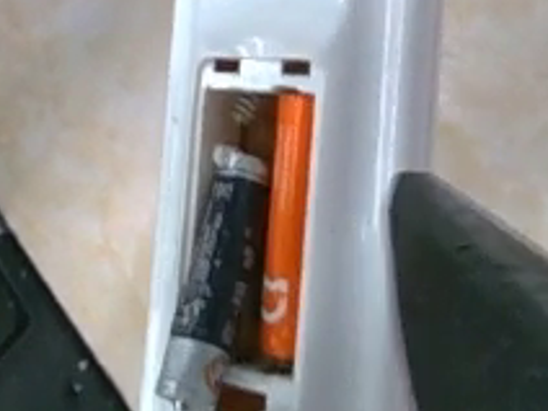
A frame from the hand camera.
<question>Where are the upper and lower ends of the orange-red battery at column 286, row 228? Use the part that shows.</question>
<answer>column 297, row 92 and column 275, row 369</answer>
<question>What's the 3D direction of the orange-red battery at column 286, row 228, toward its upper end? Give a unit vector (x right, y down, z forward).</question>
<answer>[0.09, -0.99, -0.05]</answer>
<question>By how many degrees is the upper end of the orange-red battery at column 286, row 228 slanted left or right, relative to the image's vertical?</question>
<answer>Right by 5°</answer>
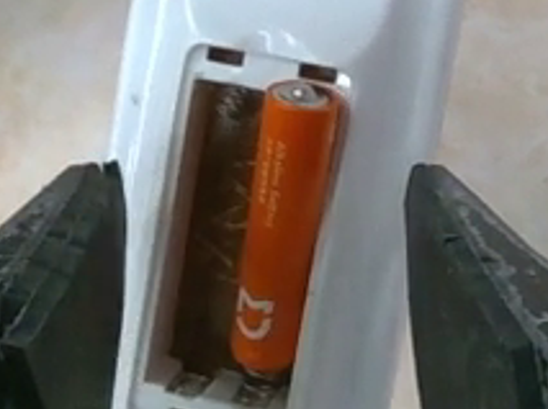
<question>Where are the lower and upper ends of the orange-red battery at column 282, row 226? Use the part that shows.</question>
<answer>column 256, row 378 and column 307, row 79</answer>
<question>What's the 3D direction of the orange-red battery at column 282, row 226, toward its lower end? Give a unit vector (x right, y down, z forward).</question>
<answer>[-0.16, 0.93, 0.34]</answer>
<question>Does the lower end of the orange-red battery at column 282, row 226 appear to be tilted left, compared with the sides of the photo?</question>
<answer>Yes</answer>
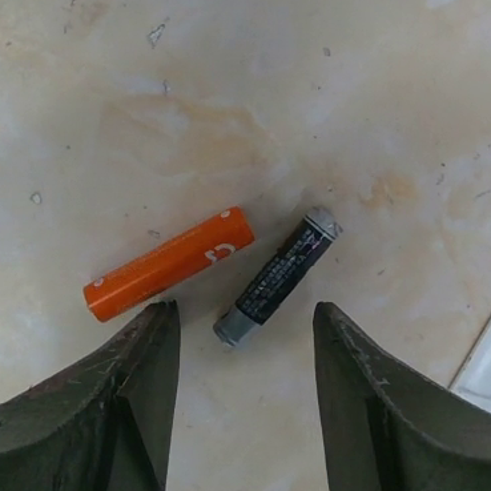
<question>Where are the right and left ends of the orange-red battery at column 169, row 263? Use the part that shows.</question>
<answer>column 246, row 218 and column 89, row 309</answer>
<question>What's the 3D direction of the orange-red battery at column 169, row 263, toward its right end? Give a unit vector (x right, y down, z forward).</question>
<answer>[0.87, -0.50, -0.03]</answer>
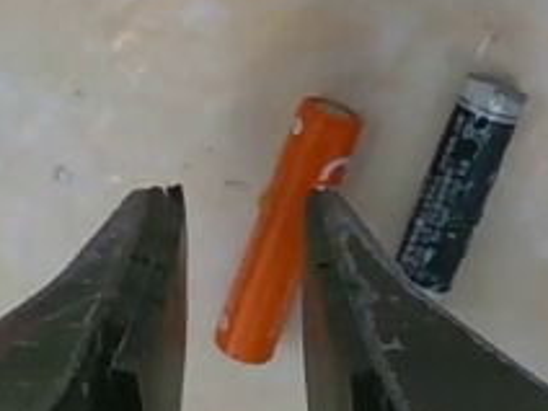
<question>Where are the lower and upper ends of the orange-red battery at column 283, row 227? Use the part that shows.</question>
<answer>column 235, row 359 and column 329, row 99</answer>
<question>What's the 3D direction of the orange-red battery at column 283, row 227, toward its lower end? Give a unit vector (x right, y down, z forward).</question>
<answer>[-0.33, 0.90, 0.28]</answer>
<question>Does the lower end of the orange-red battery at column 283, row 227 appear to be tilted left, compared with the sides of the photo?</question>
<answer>Yes</answer>
